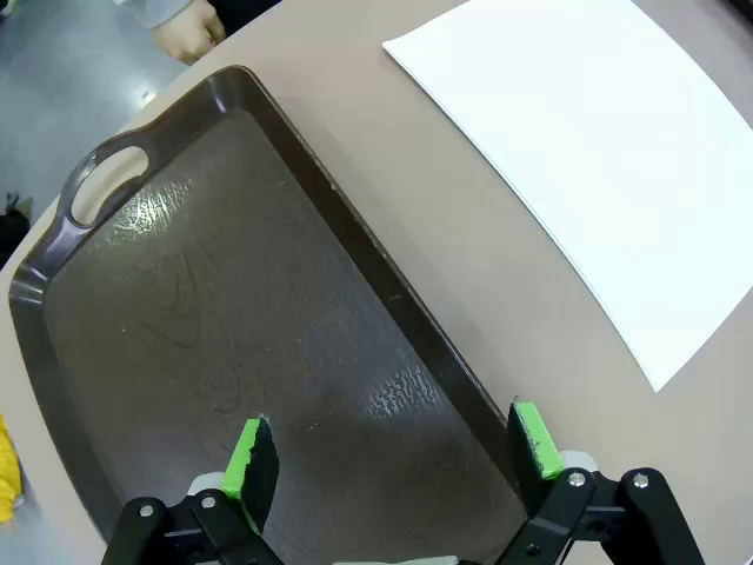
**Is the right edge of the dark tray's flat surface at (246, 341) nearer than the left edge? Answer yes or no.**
yes

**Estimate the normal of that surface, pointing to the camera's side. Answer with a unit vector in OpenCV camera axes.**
x=-0.15, y=-0.15, z=-0.98

